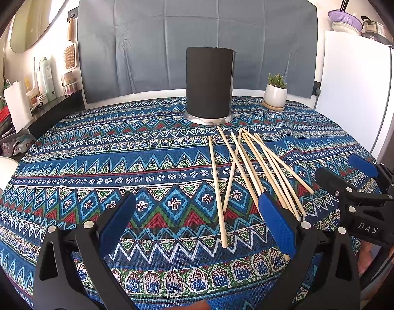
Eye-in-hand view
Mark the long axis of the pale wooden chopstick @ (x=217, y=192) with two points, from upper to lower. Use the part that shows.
(x=209, y=136) and (x=224, y=248)
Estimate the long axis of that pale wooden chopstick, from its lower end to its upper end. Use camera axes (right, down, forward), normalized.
x=-0.01, y=-0.59, z=0.81
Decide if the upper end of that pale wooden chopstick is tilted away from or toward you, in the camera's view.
away
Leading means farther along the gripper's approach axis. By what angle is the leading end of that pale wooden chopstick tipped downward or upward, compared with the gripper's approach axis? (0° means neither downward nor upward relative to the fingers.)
19 deg up
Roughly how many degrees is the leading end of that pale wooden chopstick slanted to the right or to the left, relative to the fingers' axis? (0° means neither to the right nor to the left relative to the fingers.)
0 deg
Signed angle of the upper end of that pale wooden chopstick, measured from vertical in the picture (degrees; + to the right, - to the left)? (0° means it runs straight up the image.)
-8
